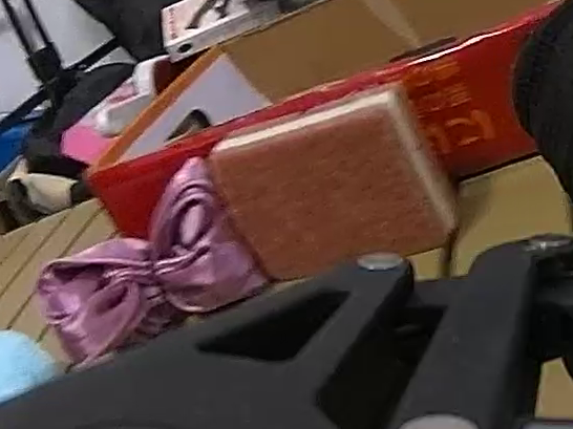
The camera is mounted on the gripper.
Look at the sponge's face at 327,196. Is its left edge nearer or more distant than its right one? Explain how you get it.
Normal (right, down, forward): (-0.39, 0.51, -0.77)
Result: more distant
